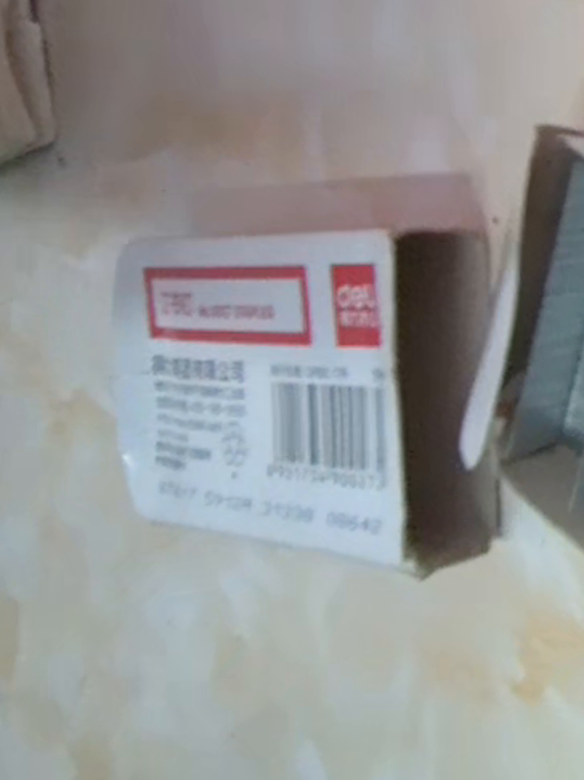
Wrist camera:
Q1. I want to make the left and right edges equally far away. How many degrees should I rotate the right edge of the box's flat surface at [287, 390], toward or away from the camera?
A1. turn it 63° away from the camera

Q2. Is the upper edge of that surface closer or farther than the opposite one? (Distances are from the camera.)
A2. closer

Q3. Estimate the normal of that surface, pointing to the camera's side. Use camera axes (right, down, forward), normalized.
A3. (-0.88, 0.14, -0.44)

